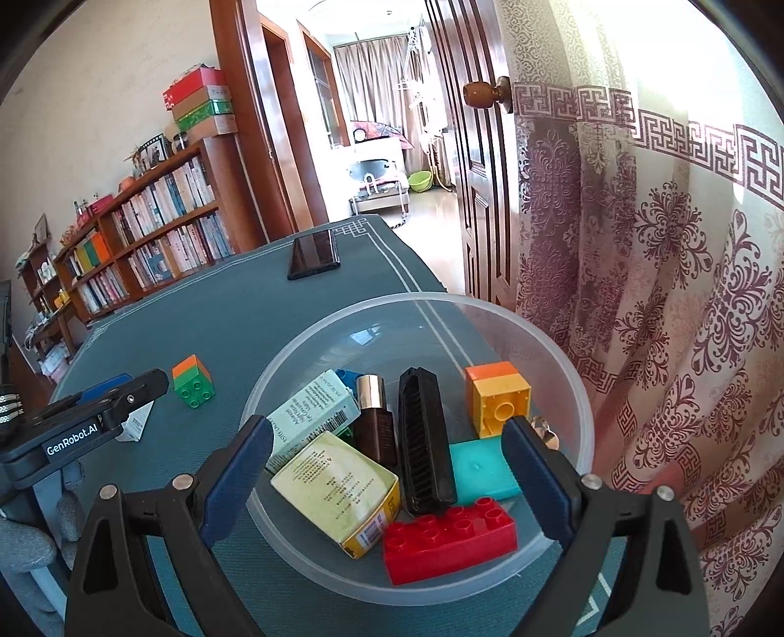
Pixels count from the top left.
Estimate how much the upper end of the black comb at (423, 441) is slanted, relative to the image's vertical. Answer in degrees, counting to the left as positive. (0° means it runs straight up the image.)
7

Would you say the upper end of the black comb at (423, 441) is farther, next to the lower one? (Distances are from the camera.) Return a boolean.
True

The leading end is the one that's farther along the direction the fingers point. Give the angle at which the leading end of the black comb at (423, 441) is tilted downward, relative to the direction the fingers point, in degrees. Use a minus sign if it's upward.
-24

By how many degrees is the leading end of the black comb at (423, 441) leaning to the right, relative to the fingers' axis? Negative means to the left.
-2

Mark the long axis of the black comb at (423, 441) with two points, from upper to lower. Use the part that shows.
(414, 367) and (432, 514)

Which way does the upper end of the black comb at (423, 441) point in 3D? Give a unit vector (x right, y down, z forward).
(-0.05, -0.58, 0.81)

